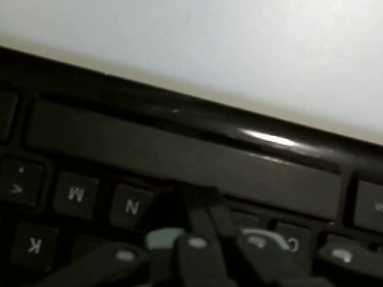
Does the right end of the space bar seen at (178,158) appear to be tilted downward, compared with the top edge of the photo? yes
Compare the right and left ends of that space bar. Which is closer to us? left
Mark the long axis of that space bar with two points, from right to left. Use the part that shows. (341,199) and (29,121)
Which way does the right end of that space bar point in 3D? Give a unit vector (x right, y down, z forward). [0.93, 0.25, 0.26]
